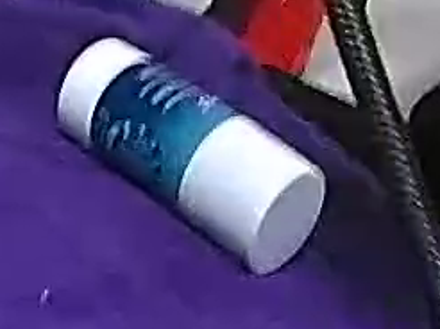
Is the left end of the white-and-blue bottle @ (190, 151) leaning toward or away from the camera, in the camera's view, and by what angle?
away by 26°

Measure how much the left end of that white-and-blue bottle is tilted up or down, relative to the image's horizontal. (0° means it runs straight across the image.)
up by 34°

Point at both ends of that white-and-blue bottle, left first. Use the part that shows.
(65, 71) and (309, 238)

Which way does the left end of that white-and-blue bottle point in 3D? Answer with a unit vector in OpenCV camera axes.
x=-0.76, y=-0.50, z=0.41

